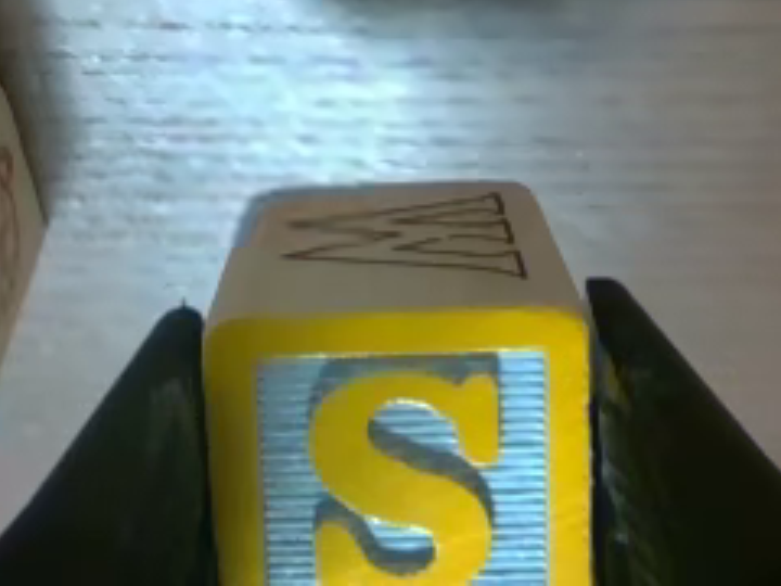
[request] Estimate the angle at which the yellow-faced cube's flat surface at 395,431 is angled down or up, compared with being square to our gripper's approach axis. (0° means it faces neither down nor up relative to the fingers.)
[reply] up by 17°
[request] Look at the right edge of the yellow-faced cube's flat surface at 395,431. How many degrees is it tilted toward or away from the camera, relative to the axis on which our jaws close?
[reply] away from the camera by 1°
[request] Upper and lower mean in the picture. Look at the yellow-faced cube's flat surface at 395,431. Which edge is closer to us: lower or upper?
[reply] the upper edge
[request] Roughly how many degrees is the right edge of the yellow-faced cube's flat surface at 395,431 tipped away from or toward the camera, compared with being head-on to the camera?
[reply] away from the camera by 3°
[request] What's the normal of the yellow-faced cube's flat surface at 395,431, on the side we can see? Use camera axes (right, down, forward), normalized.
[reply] (0.04, 0.40, -0.92)
